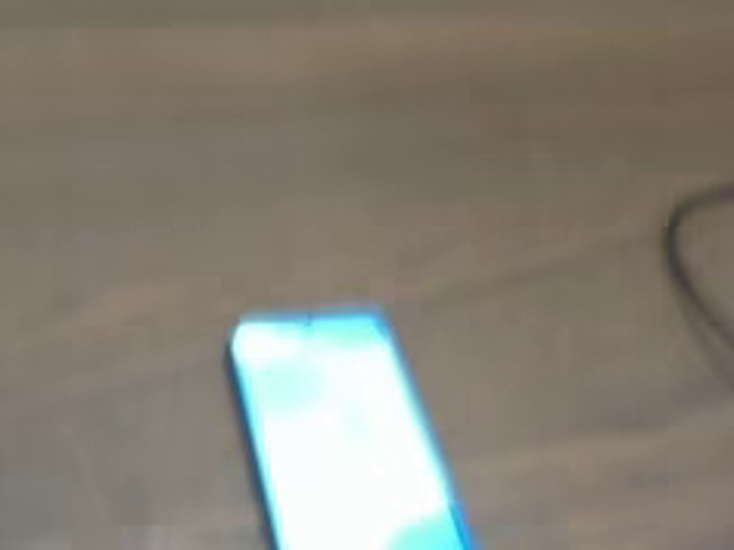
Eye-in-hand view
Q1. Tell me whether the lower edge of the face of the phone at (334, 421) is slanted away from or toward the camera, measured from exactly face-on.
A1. toward the camera

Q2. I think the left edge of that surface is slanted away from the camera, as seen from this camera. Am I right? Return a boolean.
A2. false

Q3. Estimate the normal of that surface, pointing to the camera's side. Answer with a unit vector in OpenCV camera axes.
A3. x=0.19, y=-0.71, z=-0.68

